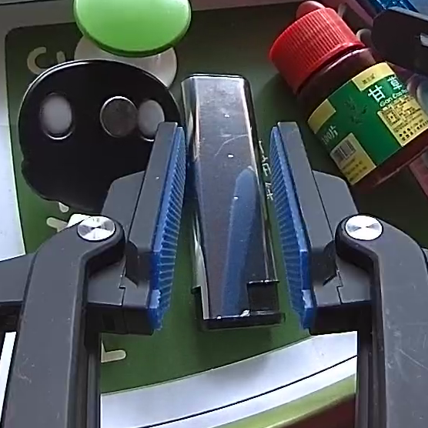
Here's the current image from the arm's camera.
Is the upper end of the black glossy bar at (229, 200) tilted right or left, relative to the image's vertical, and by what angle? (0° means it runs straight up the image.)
6 deg left
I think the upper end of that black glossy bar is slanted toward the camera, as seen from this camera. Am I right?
no
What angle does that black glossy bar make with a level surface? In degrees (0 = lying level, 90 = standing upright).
1 deg
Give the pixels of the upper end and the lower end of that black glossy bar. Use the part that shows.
(216, 72) and (242, 327)
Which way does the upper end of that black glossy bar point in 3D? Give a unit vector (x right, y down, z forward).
x=-0.08, y=-0.95, z=0.31
